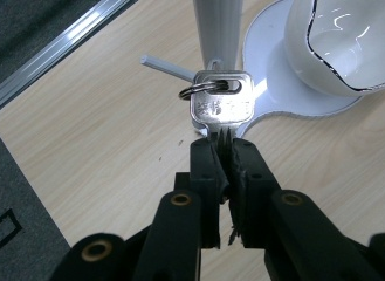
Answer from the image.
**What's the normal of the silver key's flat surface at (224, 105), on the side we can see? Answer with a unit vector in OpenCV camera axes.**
(-0.01, 0.11, -0.99)

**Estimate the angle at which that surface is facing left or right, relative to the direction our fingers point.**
right by 1 deg

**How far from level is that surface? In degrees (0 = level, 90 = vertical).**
18 deg

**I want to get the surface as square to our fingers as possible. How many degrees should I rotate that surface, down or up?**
turn it down by 11 deg

